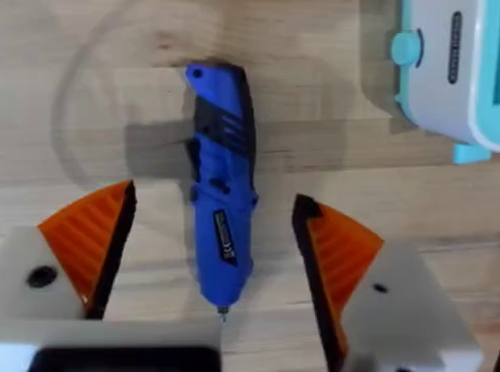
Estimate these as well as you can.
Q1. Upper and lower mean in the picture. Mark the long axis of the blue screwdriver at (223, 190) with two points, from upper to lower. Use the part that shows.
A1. (220, 62) and (226, 320)

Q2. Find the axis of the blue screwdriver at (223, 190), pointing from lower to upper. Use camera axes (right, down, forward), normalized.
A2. x=0.00, y=-0.96, z=-0.28

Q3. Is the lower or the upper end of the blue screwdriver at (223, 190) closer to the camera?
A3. The upper end

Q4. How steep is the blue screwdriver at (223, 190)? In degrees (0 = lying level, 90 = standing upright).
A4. 4 degrees

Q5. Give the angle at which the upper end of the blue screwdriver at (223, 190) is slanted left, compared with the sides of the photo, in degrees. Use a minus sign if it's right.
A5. 1

